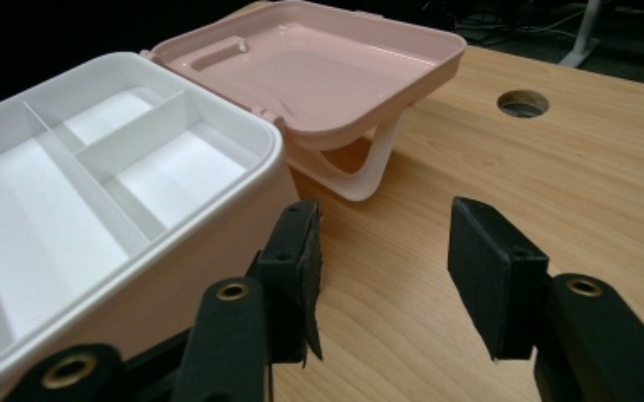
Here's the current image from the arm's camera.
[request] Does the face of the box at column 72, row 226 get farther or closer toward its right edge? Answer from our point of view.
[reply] Closer
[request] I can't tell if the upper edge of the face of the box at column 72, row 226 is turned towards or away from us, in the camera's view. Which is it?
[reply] Away from us
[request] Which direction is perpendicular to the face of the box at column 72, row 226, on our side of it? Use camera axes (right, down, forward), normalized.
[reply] (-0.21, -0.64, -0.74)
